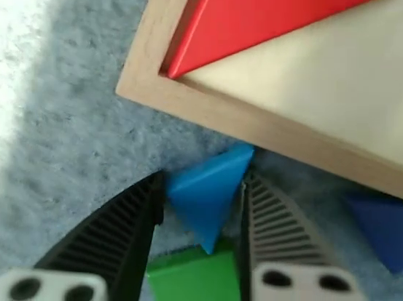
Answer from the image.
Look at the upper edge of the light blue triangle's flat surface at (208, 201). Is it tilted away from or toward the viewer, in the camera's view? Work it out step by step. Normal (right, down, forward): (0.07, 0.49, -0.87)
Result: Toward the viewer
